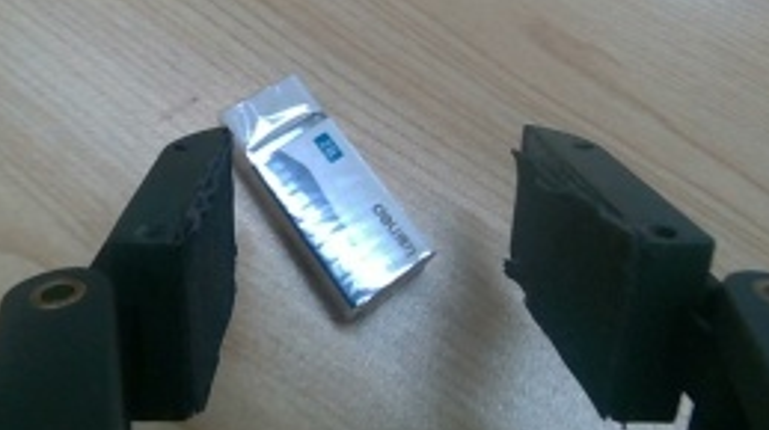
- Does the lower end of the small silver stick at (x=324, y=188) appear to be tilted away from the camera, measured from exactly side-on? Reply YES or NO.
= NO
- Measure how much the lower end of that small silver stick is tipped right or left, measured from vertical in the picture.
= 36 degrees right
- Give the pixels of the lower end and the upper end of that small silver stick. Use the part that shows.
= (x=396, y=285) and (x=254, y=92)
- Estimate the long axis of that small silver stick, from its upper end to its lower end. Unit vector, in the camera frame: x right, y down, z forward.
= [0.59, 0.78, -0.19]
